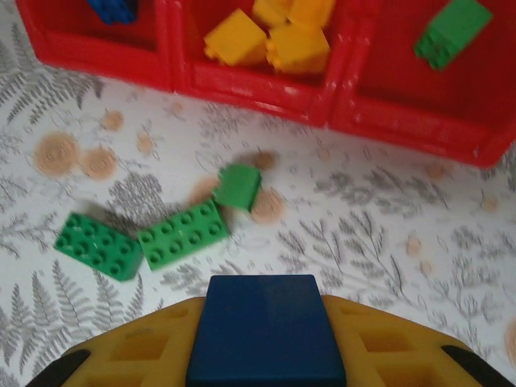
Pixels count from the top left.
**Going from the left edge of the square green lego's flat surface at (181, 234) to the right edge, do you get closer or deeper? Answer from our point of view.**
Closer.

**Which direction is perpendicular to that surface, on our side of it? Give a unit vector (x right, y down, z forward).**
[-0.07, -0.18, -0.98]

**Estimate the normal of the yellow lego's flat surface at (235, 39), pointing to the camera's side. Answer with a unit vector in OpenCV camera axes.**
[-0.05, -0.13, -0.99]

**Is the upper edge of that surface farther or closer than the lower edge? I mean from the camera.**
Farther.

